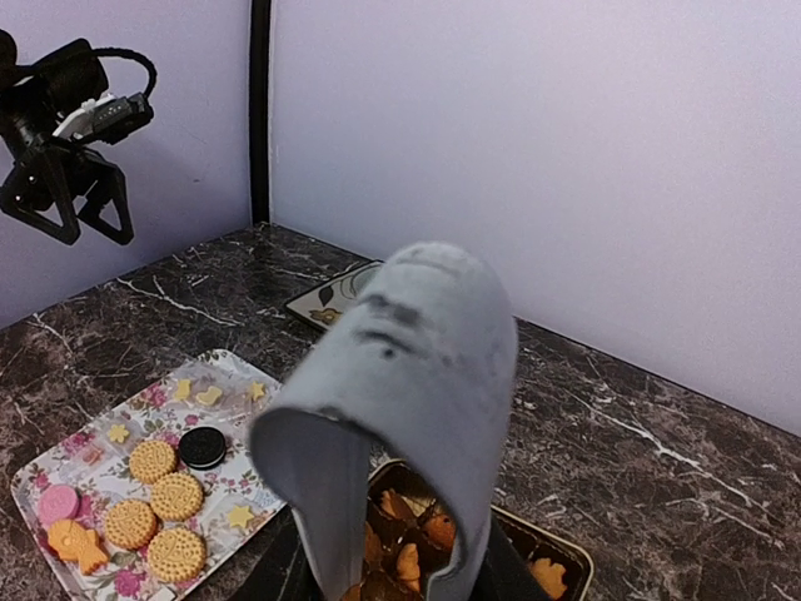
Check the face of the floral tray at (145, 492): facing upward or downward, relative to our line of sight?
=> up
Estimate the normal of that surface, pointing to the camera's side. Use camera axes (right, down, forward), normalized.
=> (0.09, -0.85, -0.51)
